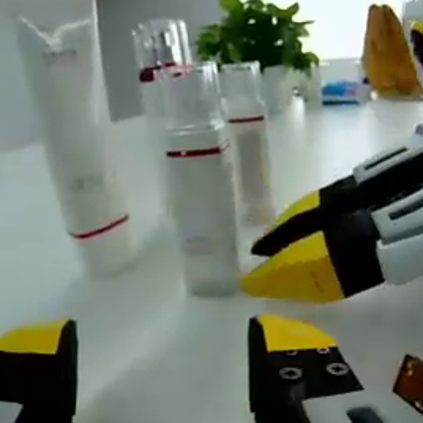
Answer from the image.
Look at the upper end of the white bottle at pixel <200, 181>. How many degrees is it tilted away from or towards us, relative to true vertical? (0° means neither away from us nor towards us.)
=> 3° away
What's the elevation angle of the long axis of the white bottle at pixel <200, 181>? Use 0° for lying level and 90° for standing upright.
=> 87°
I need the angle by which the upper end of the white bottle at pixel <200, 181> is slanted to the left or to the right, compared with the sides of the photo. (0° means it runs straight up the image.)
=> 6° left
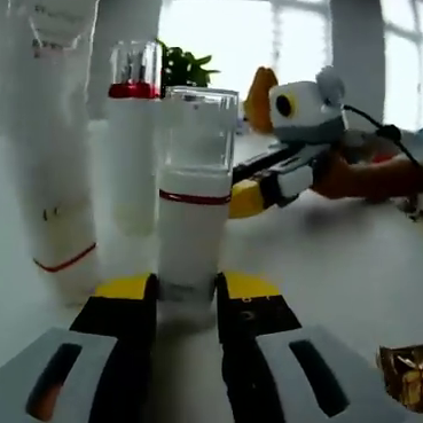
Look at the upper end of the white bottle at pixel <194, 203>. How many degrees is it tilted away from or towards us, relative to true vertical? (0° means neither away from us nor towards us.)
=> 3° away
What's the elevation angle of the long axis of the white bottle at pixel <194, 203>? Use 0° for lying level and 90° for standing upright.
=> 87°
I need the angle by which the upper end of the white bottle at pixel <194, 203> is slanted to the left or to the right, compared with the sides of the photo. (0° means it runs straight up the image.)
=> 4° right
